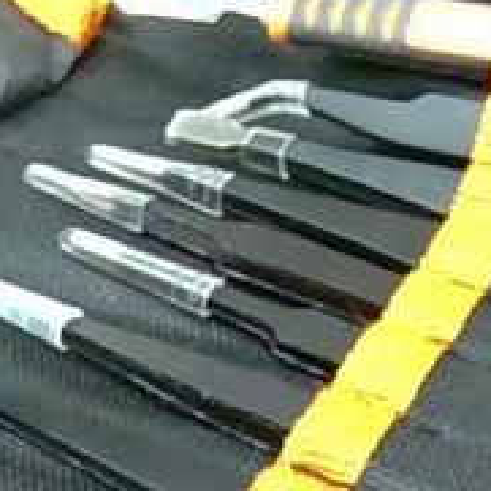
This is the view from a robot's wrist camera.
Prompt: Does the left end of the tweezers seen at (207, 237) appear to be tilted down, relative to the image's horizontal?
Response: no

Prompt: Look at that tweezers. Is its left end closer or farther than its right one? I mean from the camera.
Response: farther

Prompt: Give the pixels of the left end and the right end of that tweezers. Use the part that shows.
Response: (24, 175) and (390, 300)

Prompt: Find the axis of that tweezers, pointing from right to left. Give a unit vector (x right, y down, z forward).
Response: (-0.85, -0.30, 0.43)

